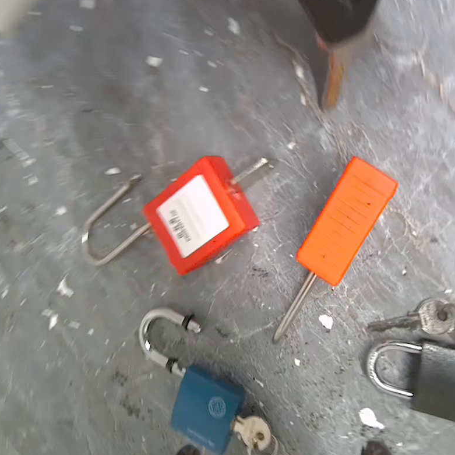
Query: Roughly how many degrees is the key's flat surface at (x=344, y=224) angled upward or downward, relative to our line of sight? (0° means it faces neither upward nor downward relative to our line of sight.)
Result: downward by 6 deg
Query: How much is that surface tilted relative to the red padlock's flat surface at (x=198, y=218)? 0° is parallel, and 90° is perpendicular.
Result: 1 deg
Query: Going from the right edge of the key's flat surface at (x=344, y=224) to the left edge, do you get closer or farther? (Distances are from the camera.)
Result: farther
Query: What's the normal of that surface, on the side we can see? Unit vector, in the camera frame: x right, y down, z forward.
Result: x=-0.42, y=0.12, z=-0.90
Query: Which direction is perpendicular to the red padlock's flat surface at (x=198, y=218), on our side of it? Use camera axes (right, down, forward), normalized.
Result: x=-0.43, y=0.13, z=-0.89
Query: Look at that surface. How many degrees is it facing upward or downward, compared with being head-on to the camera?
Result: downward by 8 deg
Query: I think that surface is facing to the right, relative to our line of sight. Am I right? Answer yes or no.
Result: no
